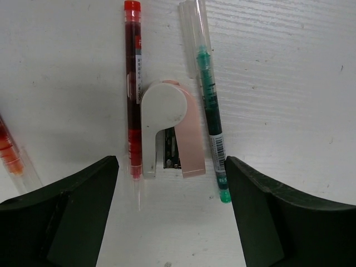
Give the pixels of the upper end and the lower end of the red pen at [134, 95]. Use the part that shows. [132, 0] and [135, 178]
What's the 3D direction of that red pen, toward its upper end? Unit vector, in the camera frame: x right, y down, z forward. x=0.04, y=-0.95, z=-0.31
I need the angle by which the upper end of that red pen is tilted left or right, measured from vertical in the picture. 1 degree left
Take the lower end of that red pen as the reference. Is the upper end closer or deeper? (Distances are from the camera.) closer
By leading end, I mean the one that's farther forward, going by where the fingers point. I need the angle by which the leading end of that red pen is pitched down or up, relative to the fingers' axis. 58 degrees up
